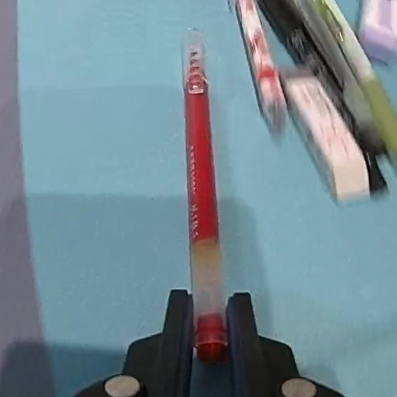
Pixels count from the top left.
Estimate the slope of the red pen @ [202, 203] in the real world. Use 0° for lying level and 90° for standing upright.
2°

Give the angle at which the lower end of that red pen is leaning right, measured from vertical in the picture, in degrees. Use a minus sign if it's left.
3

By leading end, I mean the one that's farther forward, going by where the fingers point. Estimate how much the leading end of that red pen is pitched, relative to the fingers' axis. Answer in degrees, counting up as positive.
41

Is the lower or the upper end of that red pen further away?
upper

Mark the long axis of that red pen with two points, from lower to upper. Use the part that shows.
[212, 363] and [193, 42]

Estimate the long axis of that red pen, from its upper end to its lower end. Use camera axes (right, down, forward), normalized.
[0.04, 0.83, -0.56]

